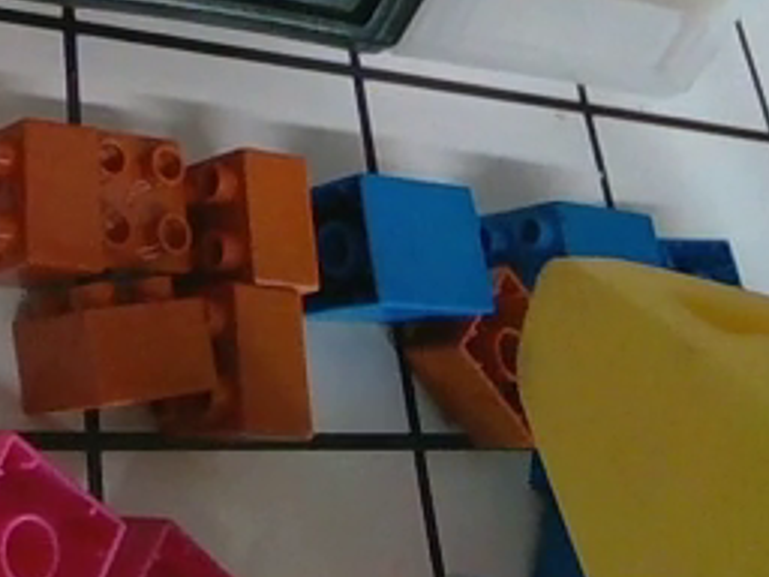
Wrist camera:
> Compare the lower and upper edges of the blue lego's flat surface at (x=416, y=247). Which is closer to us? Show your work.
Normal (right, down, forward): (0.70, -0.15, -0.70)
Result: the lower edge
